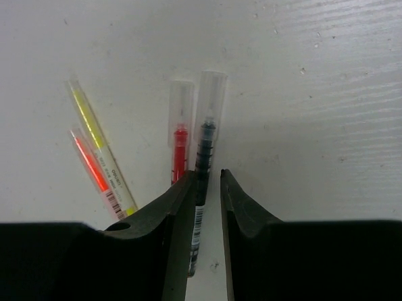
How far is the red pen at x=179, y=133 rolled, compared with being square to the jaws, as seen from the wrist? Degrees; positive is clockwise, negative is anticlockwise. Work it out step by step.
Ends: upper x=181, y=81; lower x=178, y=184
Axis, lower to upper (right, down, forward): x=0.04, y=-0.98, z=-0.20
Fingers: x=0.03, y=-0.79, z=0.61
Result: 5
